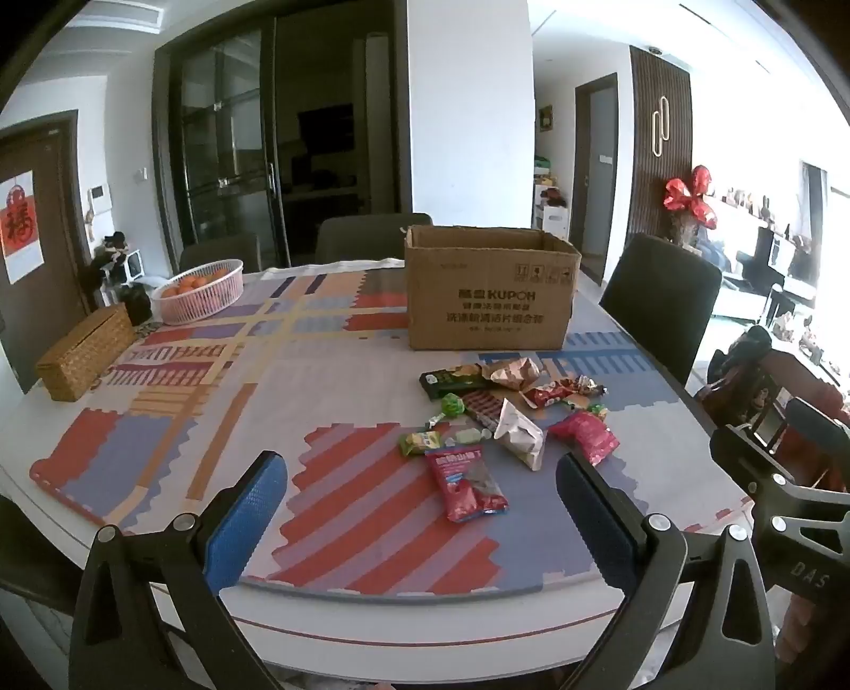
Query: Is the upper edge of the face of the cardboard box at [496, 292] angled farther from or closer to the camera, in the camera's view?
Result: Closer
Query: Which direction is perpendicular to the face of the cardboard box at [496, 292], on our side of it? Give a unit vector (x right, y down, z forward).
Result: x=-0.02, y=0.54, z=-0.84
